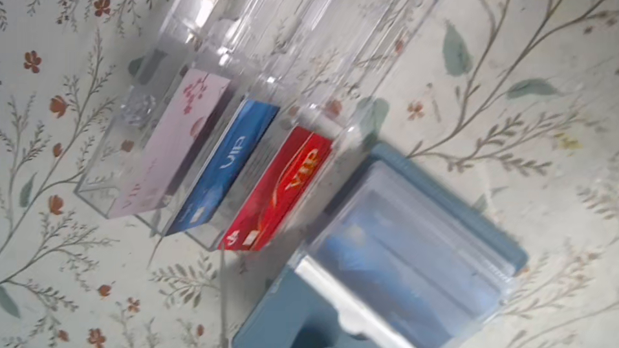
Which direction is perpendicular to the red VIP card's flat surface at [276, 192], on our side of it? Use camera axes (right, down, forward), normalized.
(0.66, 0.59, -0.46)
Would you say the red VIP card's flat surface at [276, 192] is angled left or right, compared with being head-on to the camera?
right
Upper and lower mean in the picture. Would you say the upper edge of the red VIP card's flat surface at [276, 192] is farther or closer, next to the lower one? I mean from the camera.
closer
